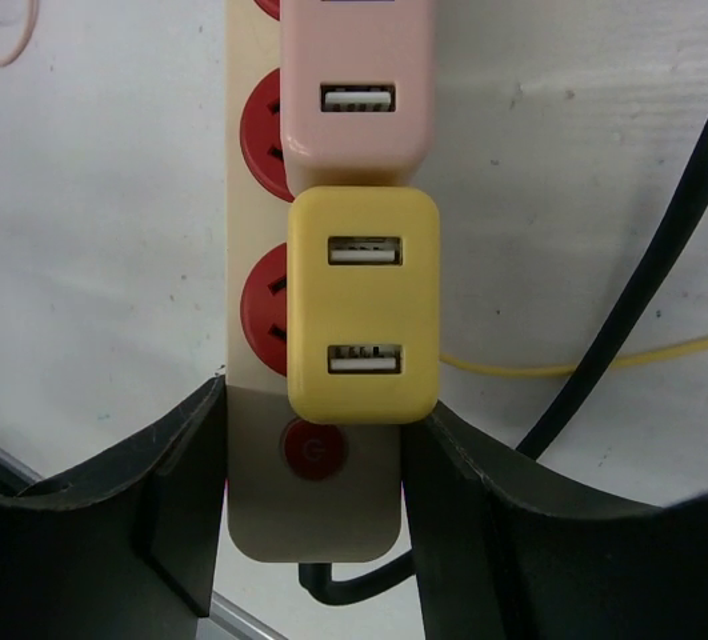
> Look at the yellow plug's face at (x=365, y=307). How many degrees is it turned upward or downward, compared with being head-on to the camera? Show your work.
Normal (right, down, forward): [0.02, 0.00, -1.00]
Result: 1 degree up
